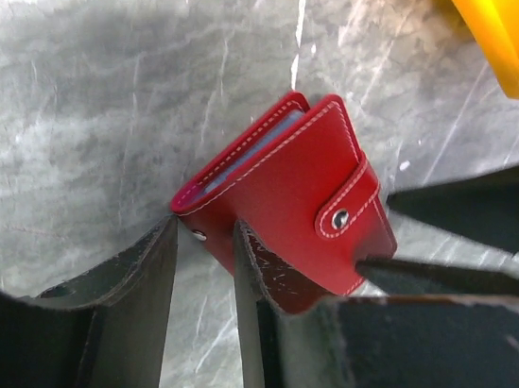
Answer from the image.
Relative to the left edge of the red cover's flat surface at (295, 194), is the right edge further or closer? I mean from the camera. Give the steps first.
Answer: Normal (right, down, forward): (0.43, 0.43, -0.79)
Result: Further.
